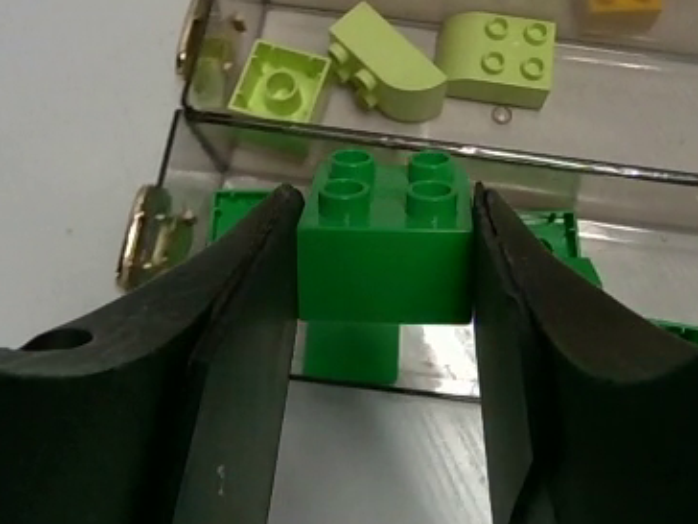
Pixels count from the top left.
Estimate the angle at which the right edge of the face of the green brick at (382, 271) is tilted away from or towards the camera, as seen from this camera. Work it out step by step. Normal (right, down, forward): x=-0.12, y=0.48, z=-0.87
Result: Towards by 5 deg
